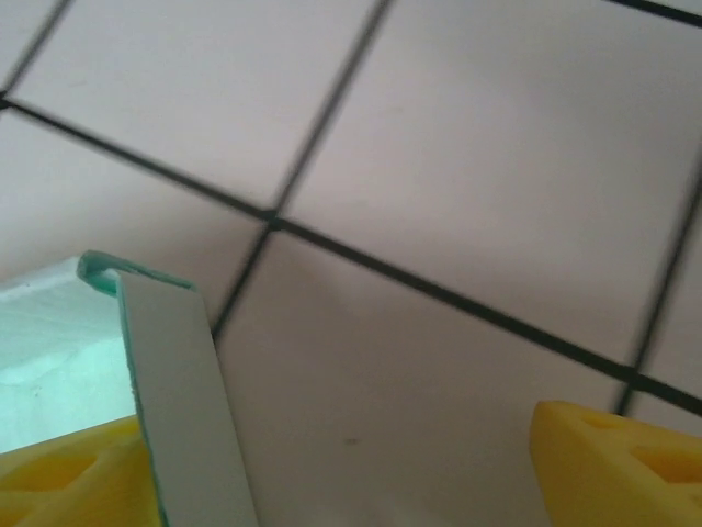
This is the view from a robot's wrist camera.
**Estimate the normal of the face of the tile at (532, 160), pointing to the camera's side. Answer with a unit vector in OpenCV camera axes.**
[-0.09, -0.20, -0.97]

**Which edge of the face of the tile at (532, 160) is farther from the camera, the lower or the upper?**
upper

